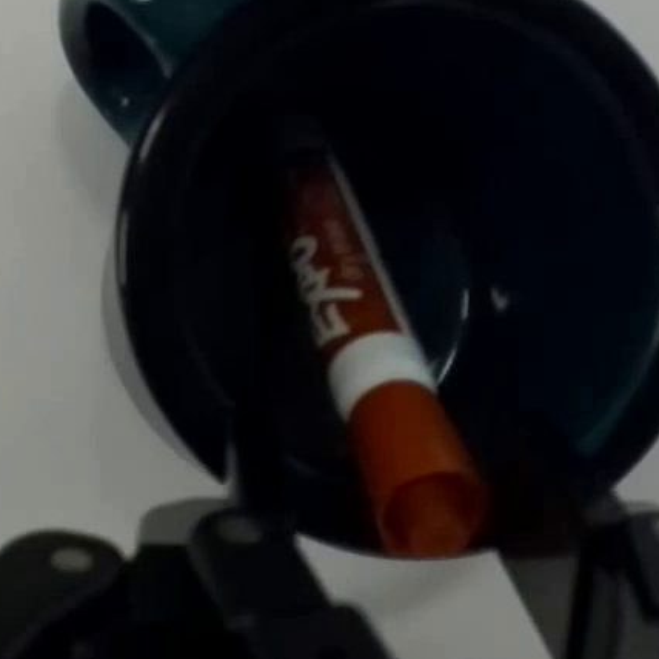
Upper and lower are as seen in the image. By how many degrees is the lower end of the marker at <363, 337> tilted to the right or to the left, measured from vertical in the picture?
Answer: right by 19 deg
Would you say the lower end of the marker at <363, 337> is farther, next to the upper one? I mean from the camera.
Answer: no
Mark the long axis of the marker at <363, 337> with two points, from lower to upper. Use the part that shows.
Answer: <441, 558> and <286, 119>
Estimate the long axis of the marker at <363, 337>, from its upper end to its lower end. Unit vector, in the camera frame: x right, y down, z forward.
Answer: [0.21, 0.64, -0.74]
